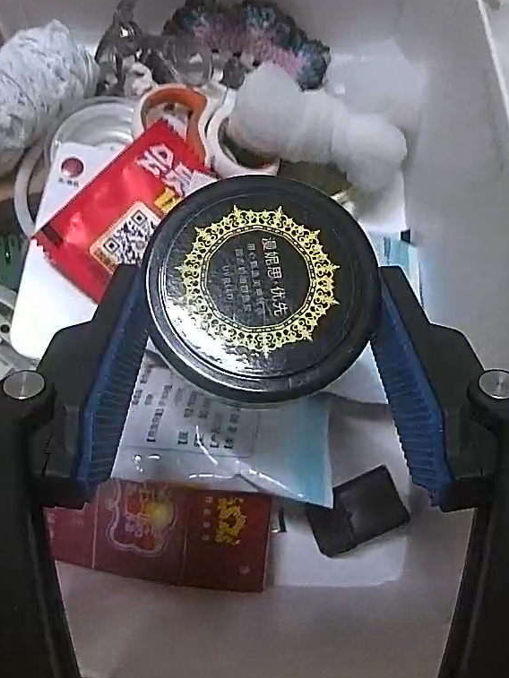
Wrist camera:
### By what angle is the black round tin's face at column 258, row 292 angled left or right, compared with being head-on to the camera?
right by 2 degrees

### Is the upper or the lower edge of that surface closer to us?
lower

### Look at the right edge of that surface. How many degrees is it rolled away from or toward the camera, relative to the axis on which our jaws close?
away by 2 degrees

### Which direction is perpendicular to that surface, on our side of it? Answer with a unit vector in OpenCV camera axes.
[0.03, -0.19, -0.98]

